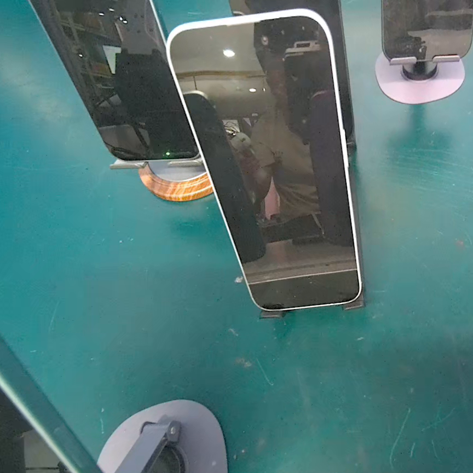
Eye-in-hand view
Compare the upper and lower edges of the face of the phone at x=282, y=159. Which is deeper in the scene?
the lower edge

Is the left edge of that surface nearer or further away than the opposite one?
further away

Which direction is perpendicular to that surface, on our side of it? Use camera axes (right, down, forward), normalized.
[-0.22, 0.50, -0.84]

